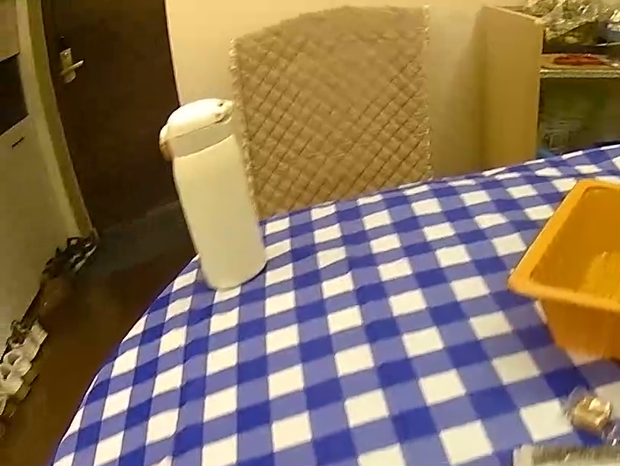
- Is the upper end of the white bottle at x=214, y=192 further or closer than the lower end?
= Closer
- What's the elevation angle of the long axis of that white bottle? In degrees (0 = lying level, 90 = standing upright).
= 87°
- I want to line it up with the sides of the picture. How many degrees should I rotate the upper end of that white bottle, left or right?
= Turn it 18° right
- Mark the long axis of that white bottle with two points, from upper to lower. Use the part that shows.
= x=189, y=103 and x=245, y=281
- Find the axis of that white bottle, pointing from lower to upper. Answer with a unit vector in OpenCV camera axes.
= (-0.28, -0.86, -0.42)
